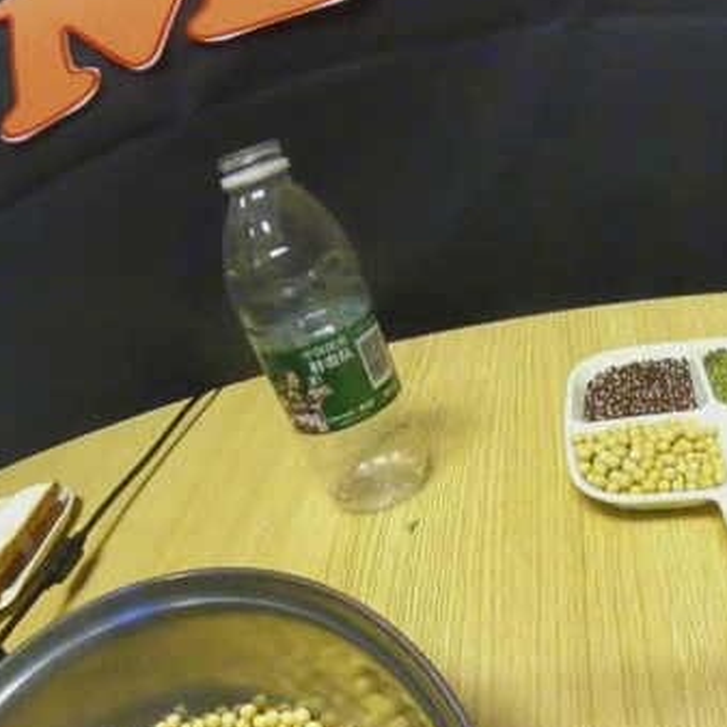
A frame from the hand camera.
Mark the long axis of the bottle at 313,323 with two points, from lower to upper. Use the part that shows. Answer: 392,503 and 248,146
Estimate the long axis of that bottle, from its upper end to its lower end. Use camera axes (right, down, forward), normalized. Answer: x=0.34, y=0.91, z=0.26
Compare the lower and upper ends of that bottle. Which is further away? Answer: Lower.
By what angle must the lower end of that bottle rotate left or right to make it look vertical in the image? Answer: Turn it 22° left.
